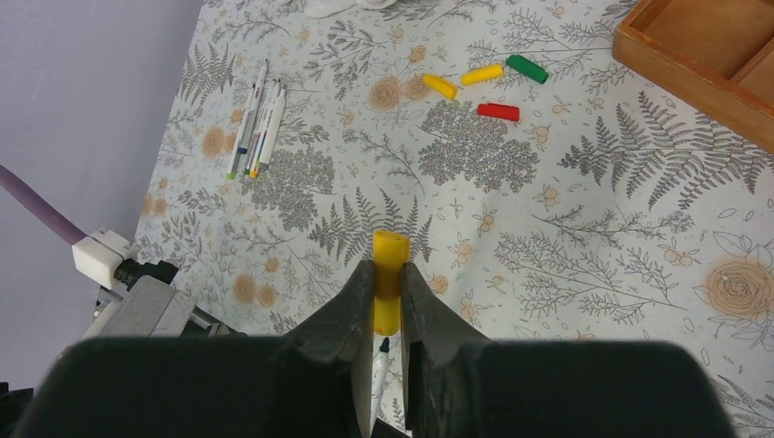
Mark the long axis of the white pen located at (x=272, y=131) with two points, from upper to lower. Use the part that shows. (x=284, y=89) and (x=261, y=172)
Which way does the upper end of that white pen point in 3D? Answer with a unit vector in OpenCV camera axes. x=0.27, y=-0.96, z=0.01
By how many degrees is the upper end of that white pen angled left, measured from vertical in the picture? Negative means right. -16
